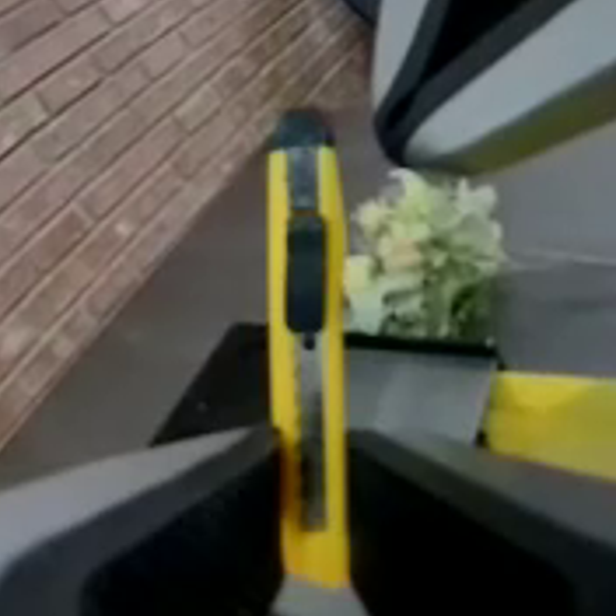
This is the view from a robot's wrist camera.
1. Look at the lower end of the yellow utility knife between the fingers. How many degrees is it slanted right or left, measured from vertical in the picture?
right by 2°
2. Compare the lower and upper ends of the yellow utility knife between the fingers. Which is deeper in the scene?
the lower end
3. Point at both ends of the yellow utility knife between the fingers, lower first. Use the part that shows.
(x=316, y=587) and (x=297, y=110)
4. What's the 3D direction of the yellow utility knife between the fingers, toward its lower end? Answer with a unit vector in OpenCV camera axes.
[0.04, 0.99, 0.12]
